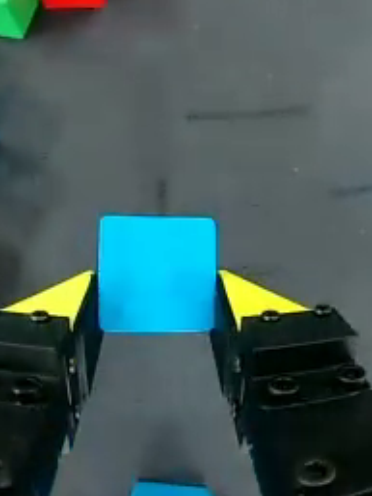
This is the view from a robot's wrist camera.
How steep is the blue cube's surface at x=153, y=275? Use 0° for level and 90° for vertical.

3°

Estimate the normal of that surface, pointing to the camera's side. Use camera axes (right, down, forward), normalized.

x=0.09, y=-0.01, z=-1.00

